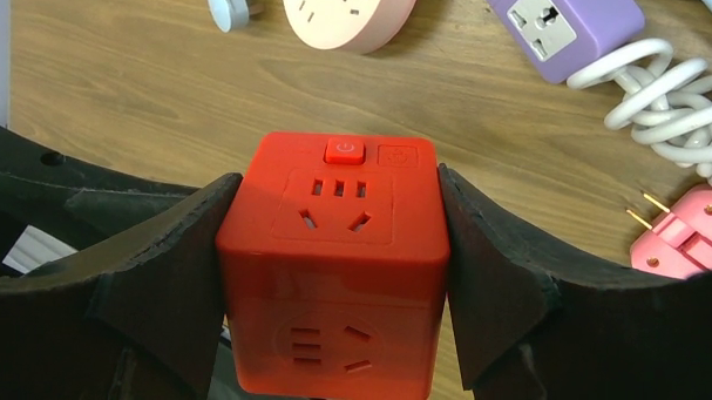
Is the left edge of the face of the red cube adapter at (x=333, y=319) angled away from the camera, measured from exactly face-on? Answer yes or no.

Yes

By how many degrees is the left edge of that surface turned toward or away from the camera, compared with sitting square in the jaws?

4° away from the camera

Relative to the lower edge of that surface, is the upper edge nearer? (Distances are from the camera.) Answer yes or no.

Yes

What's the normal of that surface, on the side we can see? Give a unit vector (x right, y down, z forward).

x=-0.08, y=0.59, z=-0.80

